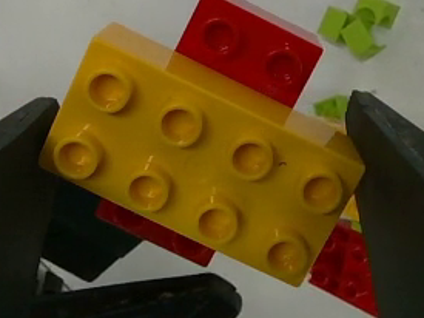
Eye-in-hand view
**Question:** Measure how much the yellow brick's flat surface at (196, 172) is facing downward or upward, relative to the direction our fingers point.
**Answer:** up by 43°

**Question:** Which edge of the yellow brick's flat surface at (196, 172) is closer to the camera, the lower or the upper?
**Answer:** upper

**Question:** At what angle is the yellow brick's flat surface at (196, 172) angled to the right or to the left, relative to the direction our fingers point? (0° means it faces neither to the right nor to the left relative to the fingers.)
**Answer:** left by 4°

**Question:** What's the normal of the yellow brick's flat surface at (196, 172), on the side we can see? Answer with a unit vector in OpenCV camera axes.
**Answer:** (-0.08, 0.33, -0.94)

